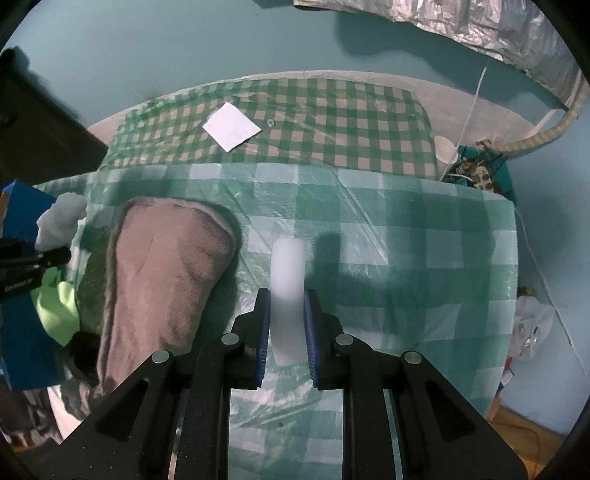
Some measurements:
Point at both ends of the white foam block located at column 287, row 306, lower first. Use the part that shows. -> column 290, row 374 and column 285, row 237
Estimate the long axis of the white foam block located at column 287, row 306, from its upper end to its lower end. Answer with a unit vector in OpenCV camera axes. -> (0.04, 0.99, -0.11)
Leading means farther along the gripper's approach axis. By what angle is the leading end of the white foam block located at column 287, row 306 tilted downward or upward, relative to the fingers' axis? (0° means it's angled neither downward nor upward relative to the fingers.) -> Up by 68 degrees
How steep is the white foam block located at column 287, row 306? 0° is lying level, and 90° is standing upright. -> 7 degrees
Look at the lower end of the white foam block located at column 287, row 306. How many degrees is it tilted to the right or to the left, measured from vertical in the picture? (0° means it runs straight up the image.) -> Right by 2 degrees
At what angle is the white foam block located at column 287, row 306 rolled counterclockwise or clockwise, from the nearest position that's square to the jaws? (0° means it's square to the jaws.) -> CCW by 2 degrees
